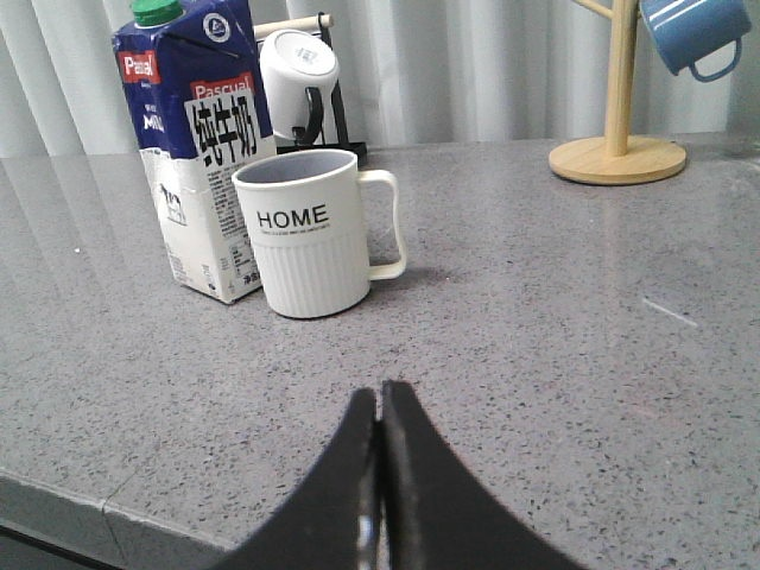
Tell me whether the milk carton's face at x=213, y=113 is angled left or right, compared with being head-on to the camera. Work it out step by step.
Normal (right, down, forward): (0.72, 0.22, -0.66)
Result: Right
